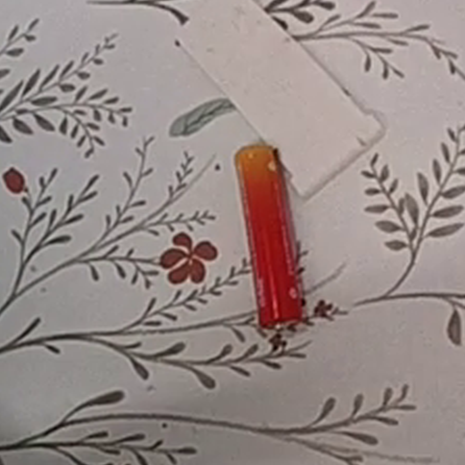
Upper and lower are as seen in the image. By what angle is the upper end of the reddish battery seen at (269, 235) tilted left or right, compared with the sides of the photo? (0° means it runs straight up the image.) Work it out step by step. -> Ends: upper (253, 145); lower (282, 325)
Result: 9° left.
